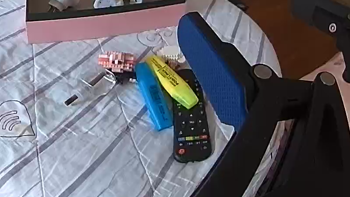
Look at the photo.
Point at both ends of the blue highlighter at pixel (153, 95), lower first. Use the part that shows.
(164, 129) and (140, 62)

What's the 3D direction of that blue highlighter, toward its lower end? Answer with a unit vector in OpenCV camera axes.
[0.38, 0.87, -0.31]

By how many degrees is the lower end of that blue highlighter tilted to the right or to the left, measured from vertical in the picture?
20 degrees right.

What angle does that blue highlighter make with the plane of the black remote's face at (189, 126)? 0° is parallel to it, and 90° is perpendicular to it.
11 degrees.

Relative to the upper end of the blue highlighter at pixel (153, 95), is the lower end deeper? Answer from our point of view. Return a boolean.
False

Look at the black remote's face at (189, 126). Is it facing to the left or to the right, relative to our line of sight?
Right.

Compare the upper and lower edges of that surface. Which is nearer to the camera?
Lower.

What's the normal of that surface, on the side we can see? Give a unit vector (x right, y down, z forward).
[0.18, -0.58, -0.79]

